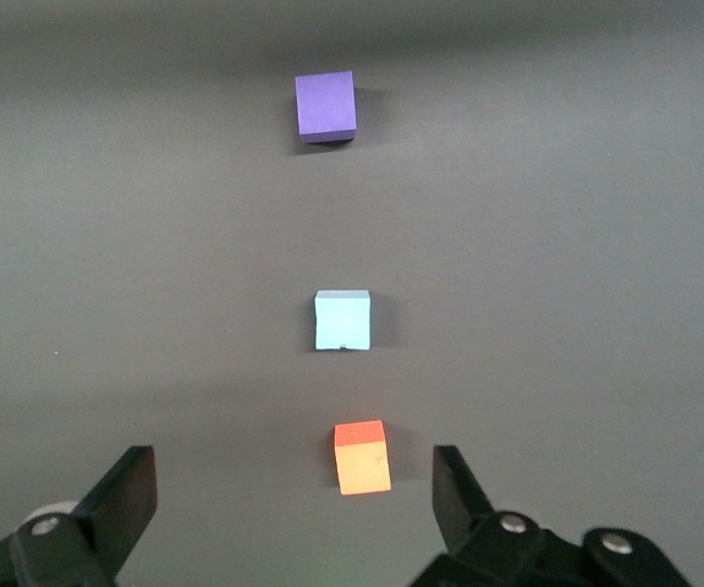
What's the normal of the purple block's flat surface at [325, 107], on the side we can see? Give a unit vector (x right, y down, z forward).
(-0.01, 0.17, -0.99)
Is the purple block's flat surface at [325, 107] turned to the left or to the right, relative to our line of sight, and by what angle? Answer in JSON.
{"direction": "left", "degrees": 4}
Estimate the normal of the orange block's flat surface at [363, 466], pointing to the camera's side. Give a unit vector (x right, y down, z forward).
(0.03, 0.12, -0.99)
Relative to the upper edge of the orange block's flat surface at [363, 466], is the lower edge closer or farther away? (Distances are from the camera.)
farther away
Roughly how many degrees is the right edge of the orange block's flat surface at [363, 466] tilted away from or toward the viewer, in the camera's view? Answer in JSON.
{"direction": "away", "degrees": 3}
